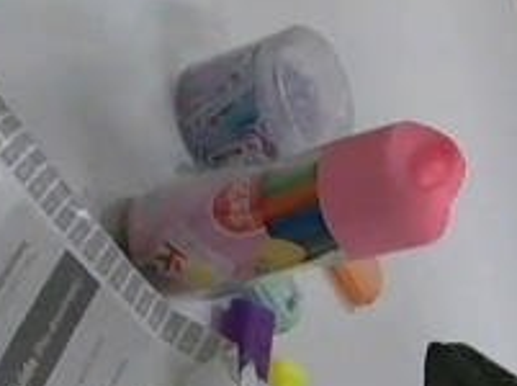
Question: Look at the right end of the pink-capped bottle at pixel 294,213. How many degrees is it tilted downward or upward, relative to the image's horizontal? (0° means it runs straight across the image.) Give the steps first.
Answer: Ends: right 467,172; left 126,253
Result: up by 13°

